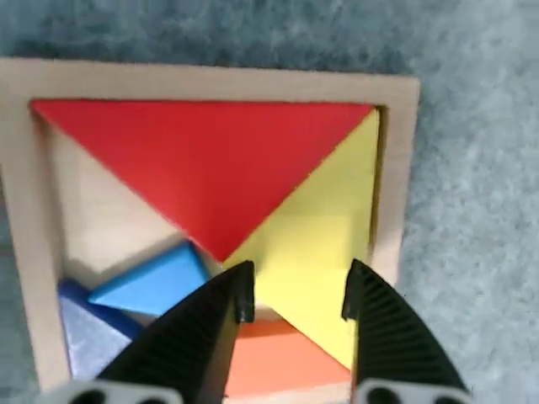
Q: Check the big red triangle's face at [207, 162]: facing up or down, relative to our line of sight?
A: Down
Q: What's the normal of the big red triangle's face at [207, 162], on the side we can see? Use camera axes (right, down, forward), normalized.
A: (0.16, 0.25, -0.95)
